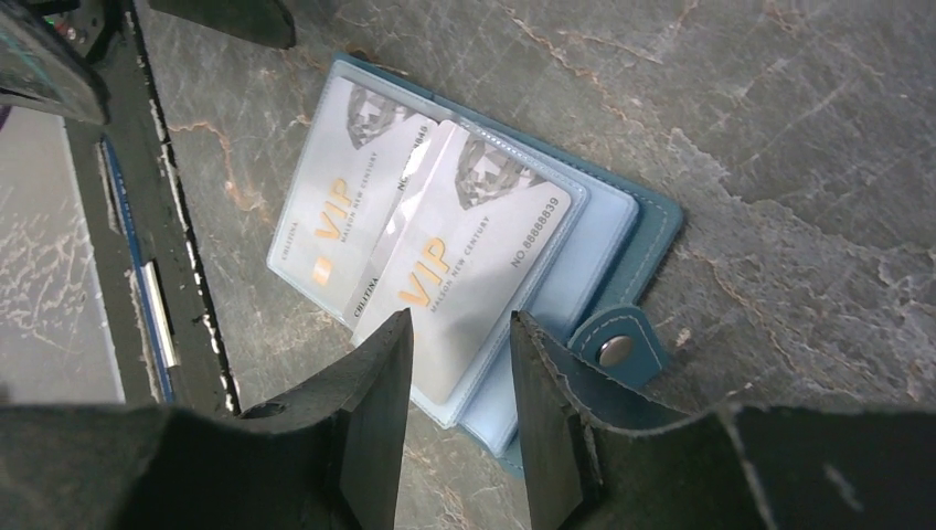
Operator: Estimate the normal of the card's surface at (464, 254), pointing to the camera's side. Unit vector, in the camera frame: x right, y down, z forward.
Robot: x=-0.48, y=0.01, z=-0.88
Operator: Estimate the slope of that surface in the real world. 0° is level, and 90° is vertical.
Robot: 3°
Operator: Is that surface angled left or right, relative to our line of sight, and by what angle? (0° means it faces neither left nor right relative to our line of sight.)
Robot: 29° left
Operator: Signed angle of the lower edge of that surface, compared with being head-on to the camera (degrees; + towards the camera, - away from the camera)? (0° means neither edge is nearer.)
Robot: 1
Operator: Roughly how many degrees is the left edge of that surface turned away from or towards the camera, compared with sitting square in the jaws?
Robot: 29° away
